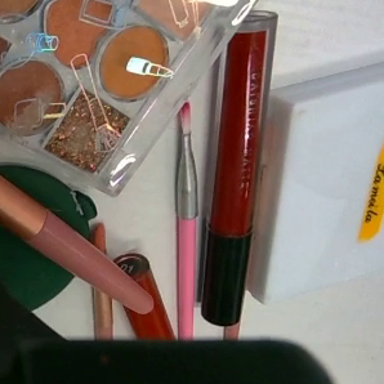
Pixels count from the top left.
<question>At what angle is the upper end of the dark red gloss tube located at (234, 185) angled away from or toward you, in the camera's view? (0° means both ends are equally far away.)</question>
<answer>toward me by 30°</answer>
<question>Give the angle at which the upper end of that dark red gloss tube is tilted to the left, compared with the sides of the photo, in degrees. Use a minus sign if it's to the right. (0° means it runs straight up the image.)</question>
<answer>-5</answer>
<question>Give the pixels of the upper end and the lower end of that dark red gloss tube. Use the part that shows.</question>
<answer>(248, 29) and (219, 335)</answer>
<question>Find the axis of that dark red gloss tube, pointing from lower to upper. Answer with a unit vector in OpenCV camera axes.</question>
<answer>x=0.04, y=-0.88, z=-0.47</answer>
